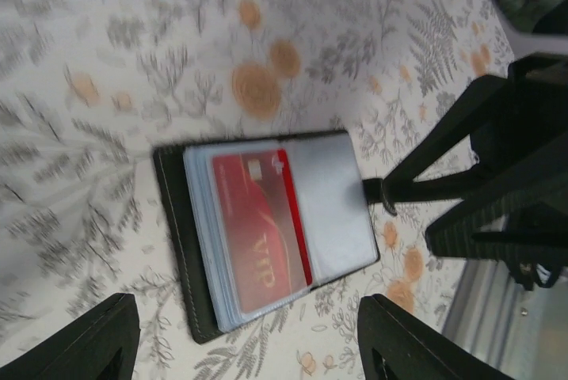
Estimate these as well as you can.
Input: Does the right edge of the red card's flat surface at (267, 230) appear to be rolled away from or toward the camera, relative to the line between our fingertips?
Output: away from the camera
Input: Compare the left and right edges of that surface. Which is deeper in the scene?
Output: the right edge
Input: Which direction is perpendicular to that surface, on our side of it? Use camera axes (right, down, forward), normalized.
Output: x=0.65, y=-0.14, z=-0.75
